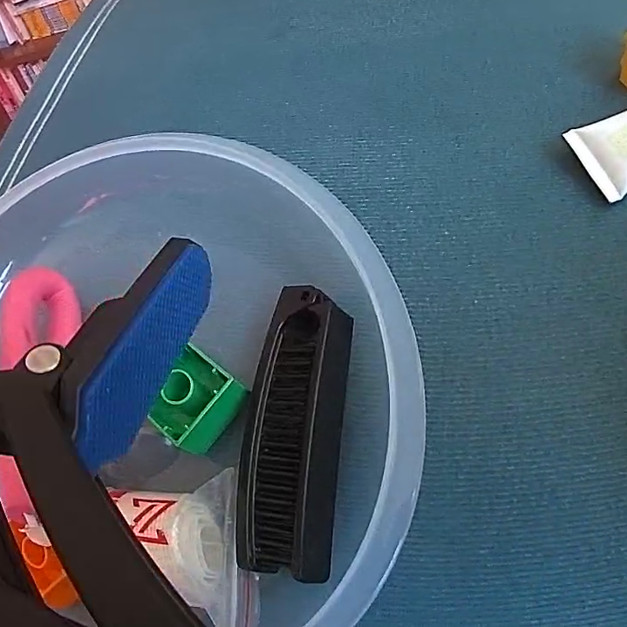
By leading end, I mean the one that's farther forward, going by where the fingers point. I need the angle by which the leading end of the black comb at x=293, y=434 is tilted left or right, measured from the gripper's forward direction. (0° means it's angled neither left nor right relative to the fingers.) Right by 3°.
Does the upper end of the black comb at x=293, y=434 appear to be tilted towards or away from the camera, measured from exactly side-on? Away.
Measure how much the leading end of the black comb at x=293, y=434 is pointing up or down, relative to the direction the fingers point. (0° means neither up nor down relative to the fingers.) Up by 26°.
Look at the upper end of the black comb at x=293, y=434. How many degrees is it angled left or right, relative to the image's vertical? Right by 9°.
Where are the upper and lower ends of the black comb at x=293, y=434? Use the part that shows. x=318, y=288 and x=274, y=577
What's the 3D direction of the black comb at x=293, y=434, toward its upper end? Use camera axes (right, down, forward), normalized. [0.17, -0.91, 0.39]
